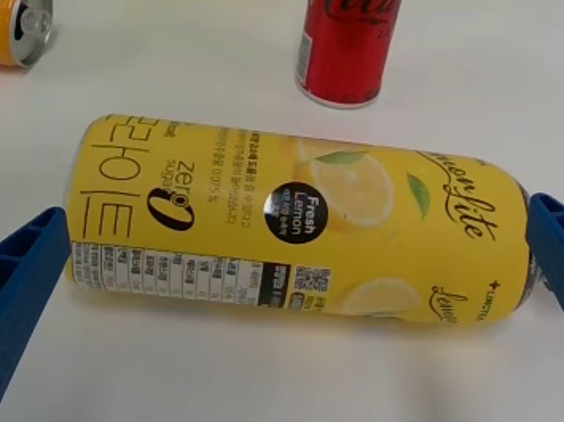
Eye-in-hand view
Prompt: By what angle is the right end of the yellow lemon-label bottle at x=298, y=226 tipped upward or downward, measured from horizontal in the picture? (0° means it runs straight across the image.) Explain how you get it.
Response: Ends: right x=534, y=253; left x=67, y=198
Result: Down by 7 degrees.

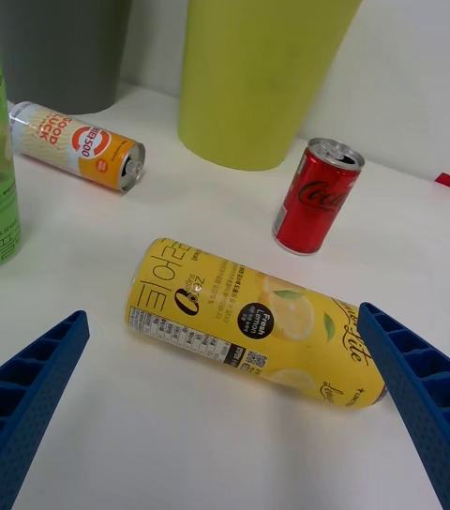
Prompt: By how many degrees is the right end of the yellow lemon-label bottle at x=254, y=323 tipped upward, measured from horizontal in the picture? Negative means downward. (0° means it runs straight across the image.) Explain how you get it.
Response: Ends: right x=387, y=379; left x=137, y=272
Result: -23

